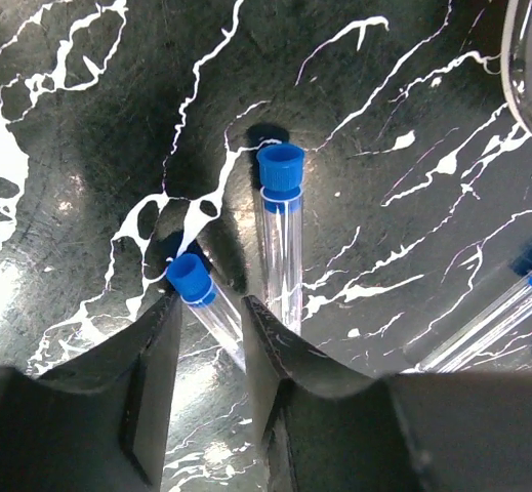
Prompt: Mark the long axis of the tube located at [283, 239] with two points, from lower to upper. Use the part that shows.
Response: [285, 334] and [279, 144]

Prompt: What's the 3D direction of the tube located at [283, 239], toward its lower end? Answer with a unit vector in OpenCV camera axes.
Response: x=0.05, y=0.68, z=0.74

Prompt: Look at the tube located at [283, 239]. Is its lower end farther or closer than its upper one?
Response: Farther.

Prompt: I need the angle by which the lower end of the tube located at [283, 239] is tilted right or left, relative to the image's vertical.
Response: Right by 2 deg.

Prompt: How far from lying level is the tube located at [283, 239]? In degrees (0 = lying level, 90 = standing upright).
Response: 9 deg.

